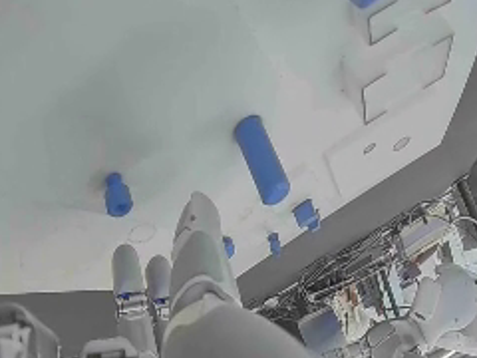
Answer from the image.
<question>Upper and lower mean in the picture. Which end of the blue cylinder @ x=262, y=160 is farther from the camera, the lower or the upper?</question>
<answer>Upper.</answer>
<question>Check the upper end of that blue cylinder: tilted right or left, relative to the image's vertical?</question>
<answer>Left.</answer>
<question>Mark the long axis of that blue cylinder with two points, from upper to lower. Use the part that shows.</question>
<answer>x=244, y=119 and x=279, y=200</answer>
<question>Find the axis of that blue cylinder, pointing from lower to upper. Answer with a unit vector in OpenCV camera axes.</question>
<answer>(-0.38, -0.78, 0.50)</answer>
